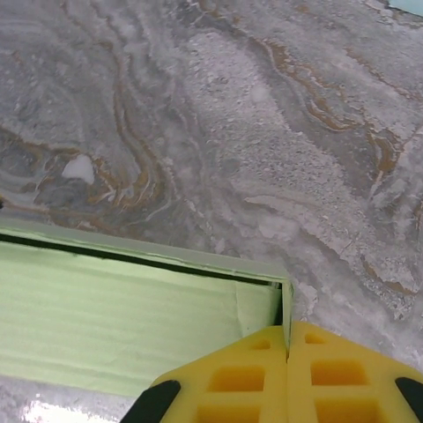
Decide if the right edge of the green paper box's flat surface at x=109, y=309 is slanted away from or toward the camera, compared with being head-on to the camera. Toward.
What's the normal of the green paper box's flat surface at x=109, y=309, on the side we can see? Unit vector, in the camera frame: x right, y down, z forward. [-0.27, 0.06, -0.96]
